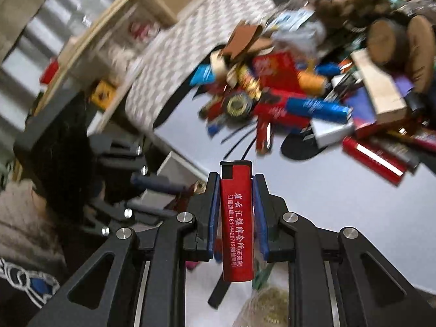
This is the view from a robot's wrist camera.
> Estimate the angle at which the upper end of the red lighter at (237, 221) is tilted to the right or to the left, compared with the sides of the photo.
3° to the left.
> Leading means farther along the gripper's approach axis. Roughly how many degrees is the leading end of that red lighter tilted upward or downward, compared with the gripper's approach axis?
57° upward.
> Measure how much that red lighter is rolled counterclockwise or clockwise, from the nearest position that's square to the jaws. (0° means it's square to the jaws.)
3° counterclockwise.
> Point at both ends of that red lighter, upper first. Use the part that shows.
(234, 160) and (240, 281)
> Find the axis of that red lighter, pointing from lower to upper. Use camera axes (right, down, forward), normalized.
(-0.02, -0.99, 0.14)
